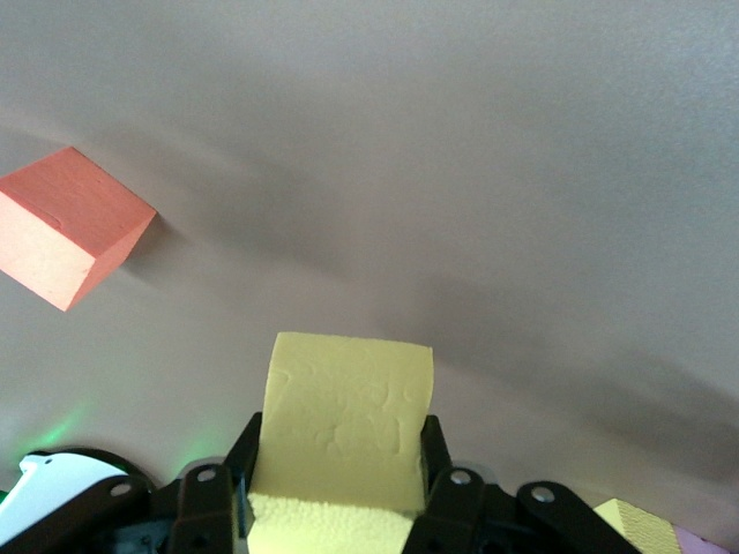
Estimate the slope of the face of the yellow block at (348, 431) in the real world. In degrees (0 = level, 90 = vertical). 83 degrees.
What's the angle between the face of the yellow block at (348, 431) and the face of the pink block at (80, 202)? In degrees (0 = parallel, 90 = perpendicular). 39 degrees.
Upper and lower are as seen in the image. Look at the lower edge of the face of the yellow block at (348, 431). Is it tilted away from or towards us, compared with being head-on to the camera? Towards.
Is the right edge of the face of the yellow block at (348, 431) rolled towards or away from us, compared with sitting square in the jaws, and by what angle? 2 degrees away.
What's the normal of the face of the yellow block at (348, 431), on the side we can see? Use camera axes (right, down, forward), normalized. [0.02, -0.74, -0.68]
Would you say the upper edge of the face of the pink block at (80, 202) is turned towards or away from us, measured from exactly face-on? Away.
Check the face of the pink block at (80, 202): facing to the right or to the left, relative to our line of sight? Right.
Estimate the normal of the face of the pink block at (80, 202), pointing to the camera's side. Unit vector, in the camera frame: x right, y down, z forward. [0.64, -0.53, -0.55]
